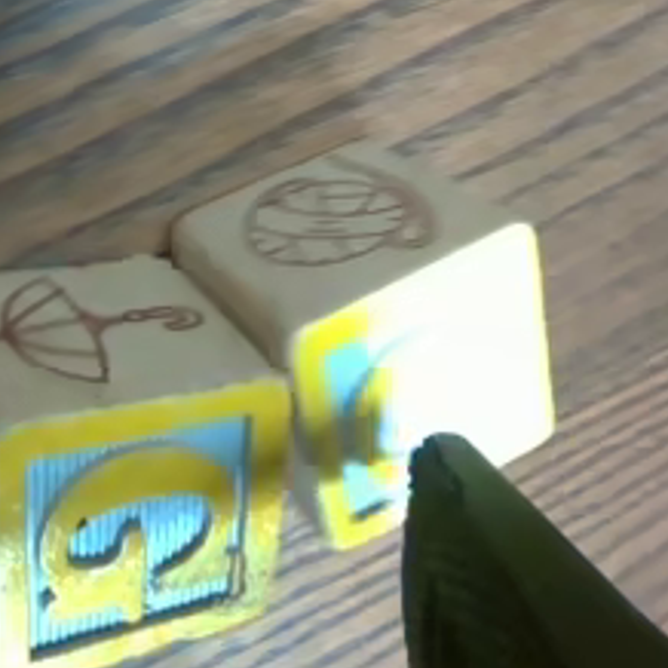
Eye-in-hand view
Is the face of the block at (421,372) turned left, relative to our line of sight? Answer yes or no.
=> No.
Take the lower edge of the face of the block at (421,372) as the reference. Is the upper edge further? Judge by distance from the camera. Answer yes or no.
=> No.
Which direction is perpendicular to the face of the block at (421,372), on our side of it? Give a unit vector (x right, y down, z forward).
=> x=0.49, y=0.34, z=-0.80
